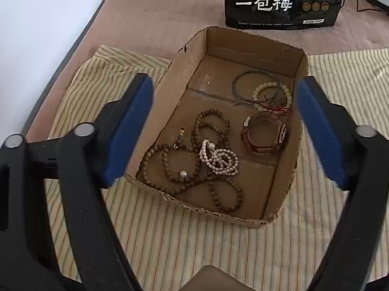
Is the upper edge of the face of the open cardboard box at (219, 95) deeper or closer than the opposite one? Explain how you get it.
Normal (right, down, forward): [-0.04, -0.43, -0.90]
Result: deeper

